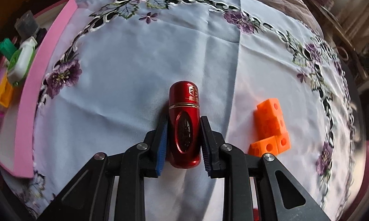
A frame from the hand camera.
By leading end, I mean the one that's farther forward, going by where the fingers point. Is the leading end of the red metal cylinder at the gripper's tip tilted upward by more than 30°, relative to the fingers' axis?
Yes
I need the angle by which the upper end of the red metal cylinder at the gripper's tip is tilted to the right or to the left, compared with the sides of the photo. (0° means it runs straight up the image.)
Left by 1°
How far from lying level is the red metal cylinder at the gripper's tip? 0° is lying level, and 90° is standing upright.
6°
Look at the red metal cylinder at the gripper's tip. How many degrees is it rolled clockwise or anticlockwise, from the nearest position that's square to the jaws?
Anticlockwise by 1°
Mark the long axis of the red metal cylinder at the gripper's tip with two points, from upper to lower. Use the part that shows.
[184, 81] and [185, 168]
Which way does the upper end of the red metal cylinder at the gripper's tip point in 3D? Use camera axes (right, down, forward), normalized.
(-0.01, -0.98, 0.18)
